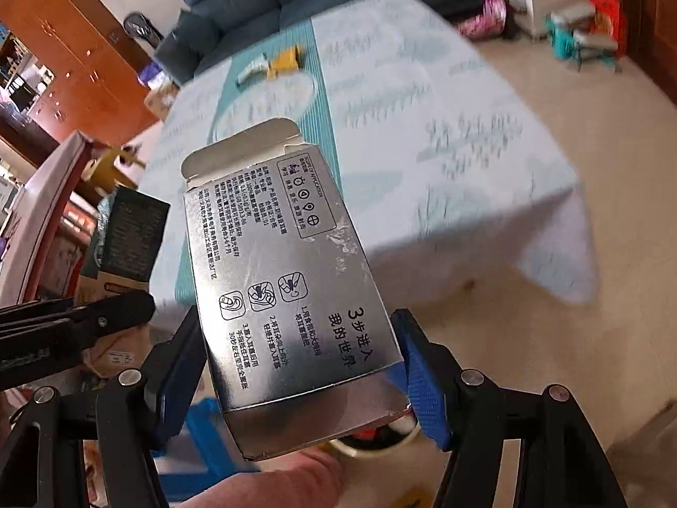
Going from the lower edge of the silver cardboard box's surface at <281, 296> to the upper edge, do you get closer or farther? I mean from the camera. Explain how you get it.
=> Normal (right, down, forward): (0.08, -0.45, -0.89)
Result: farther
